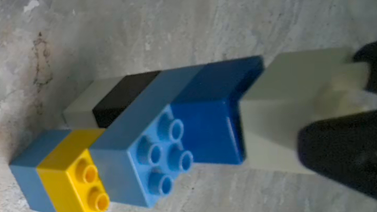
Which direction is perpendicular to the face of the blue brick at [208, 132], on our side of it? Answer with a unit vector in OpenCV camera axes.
[-0.38, 0.40, -0.83]
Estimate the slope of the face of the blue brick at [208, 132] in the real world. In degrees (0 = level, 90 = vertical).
88 degrees
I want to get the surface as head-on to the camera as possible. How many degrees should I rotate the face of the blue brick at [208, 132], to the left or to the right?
turn it right by 24 degrees
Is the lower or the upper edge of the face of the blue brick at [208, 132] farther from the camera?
lower
